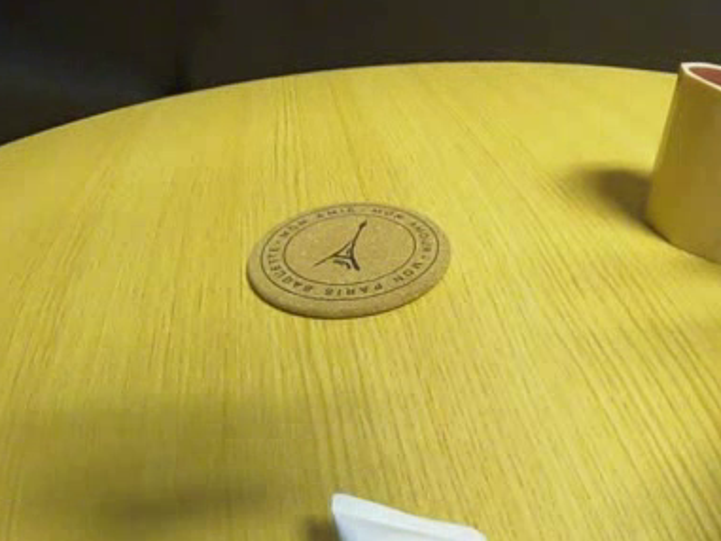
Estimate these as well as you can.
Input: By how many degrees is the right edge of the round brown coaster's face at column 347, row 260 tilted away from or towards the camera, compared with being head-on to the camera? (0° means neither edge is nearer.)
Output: 7° towards
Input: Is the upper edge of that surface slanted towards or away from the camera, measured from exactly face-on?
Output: away
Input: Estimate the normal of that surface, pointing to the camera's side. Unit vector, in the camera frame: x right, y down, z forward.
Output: [-0.05, -0.79, -0.61]
